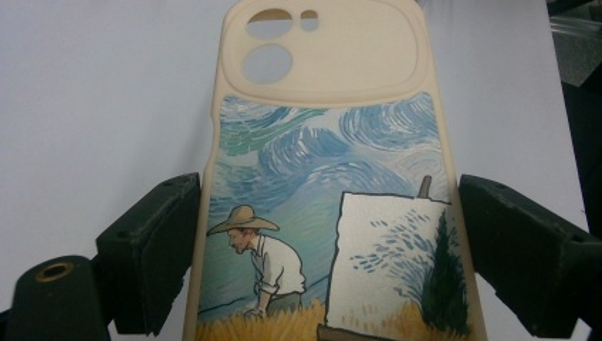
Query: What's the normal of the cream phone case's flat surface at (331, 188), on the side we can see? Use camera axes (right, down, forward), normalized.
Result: x=-0.01, y=-0.39, z=-0.92
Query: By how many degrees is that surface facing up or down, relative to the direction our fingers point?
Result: up by 40 deg
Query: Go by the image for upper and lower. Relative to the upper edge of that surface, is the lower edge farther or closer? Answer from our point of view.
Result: closer
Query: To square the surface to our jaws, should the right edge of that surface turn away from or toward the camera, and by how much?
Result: turn it away from the camera by 1 deg
